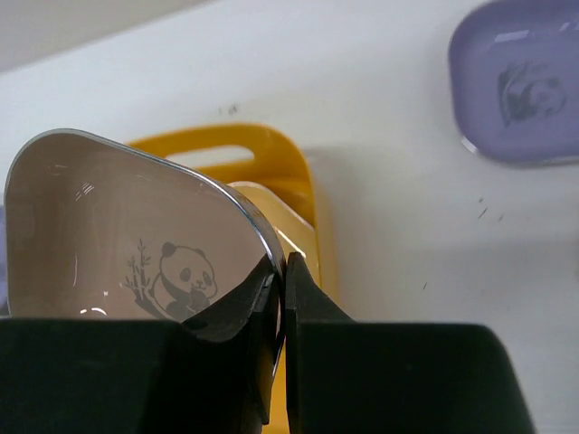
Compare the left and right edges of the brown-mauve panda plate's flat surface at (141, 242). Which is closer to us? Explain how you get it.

Normal (right, down, forward): [-0.27, 0.16, -0.95]
Result: Right

